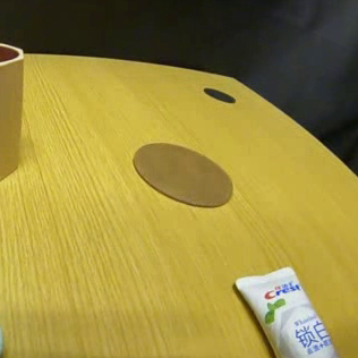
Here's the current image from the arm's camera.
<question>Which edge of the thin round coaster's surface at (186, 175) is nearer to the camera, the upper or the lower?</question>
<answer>Lower.</answer>
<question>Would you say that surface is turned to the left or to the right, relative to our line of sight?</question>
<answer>Right.</answer>
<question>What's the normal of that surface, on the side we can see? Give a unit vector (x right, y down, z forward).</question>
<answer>x=0.35, y=-0.76, z=-0.54</answer>
